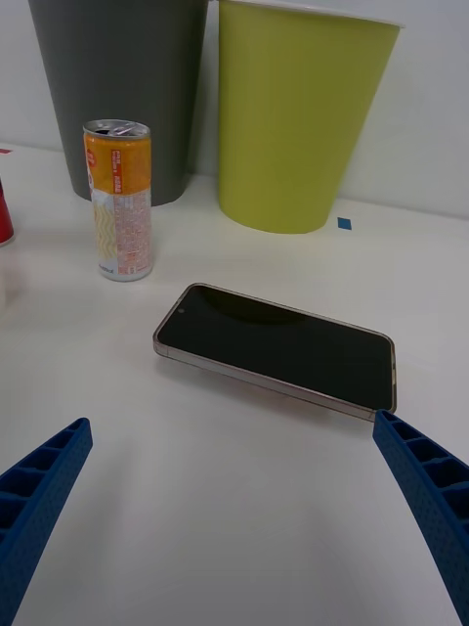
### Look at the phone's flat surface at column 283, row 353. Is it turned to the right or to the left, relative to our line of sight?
To the right.

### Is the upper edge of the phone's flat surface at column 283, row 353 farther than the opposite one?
Yes.

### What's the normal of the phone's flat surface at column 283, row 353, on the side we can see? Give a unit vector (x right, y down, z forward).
x=0.12, y=-0.77, z=-0.62

